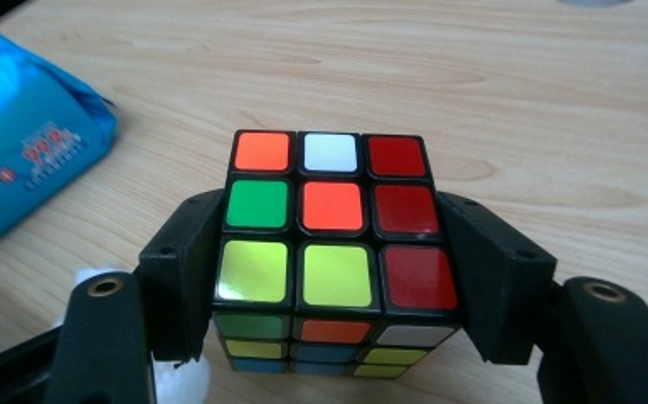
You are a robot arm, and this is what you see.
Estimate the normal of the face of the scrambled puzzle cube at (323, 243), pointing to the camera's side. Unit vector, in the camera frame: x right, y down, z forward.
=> x=0.07, y=-0.59, z=-0.81
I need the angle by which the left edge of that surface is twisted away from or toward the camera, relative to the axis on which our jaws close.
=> Away from the camera by 1°
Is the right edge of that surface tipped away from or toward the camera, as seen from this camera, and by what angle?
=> Away from the camera by 5°
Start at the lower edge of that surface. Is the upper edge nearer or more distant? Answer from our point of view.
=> More distant
